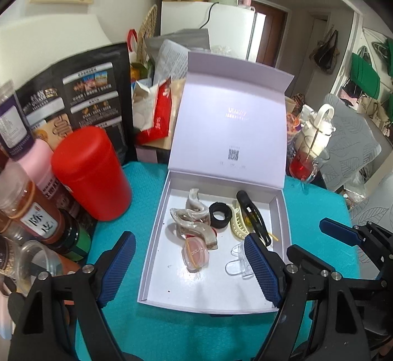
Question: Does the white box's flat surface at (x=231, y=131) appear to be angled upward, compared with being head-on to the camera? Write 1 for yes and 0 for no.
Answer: 1

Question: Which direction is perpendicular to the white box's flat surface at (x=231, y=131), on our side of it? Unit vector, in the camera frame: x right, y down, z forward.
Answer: (0.03, -0.07, -1.00)

